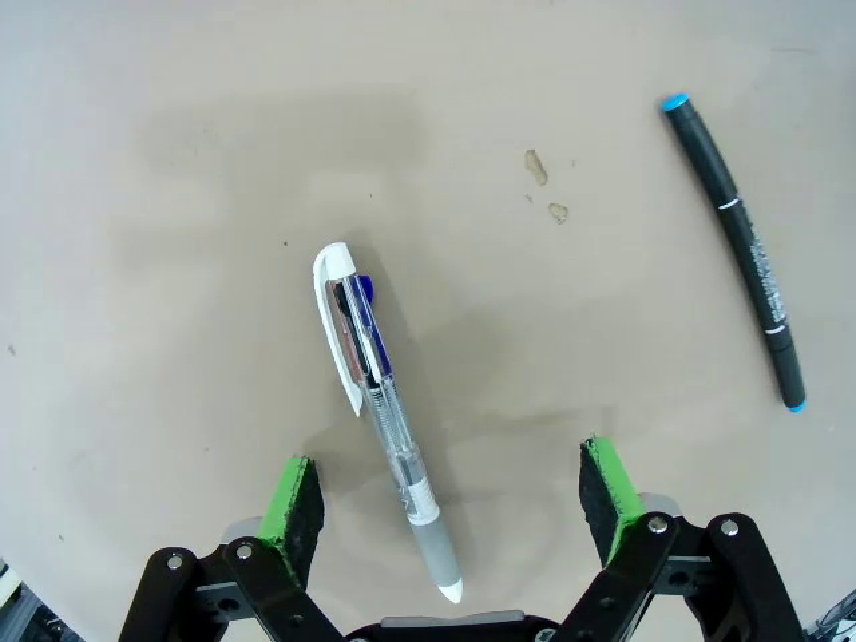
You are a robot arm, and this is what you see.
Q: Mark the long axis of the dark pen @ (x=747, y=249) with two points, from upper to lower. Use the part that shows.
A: (x=672, y=96) and (x=797, y=411)
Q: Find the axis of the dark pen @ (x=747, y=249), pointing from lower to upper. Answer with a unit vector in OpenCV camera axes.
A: x=-0.60, y=-0.75, z=-0.28
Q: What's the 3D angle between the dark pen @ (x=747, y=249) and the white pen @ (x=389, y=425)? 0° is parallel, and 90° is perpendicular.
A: 20 deg
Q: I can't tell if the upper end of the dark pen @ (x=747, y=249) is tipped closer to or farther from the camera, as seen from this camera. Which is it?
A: closer
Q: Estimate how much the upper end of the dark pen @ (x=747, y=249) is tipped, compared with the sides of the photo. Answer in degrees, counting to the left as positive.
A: 22
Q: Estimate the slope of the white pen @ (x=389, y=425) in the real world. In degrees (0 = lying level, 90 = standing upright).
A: 2 deg
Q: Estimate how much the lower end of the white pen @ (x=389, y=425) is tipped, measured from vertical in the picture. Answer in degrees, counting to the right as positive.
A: 21
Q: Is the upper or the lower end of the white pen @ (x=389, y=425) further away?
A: lower
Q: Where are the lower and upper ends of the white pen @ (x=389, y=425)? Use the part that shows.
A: (x=461, y=601) and (x=324, y=247)
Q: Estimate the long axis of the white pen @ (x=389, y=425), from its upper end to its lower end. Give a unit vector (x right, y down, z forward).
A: x=0.29, y=0.91, z=0.30
